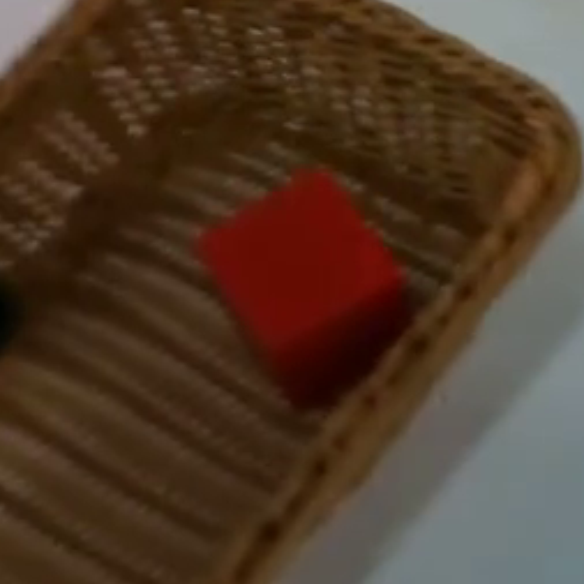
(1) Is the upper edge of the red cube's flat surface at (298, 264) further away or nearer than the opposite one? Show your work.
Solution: Normal (right, down, forward): x=-0.31, y=-0.48, z=-0.82
Result: Further away.
